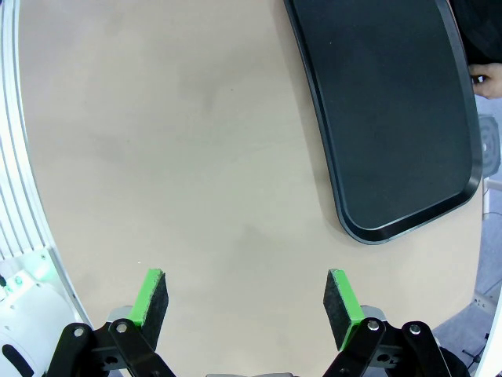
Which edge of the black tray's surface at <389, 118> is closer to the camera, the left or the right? Left
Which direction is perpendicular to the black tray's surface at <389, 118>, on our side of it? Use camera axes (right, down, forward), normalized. [0.15, 0.15, -0.98]
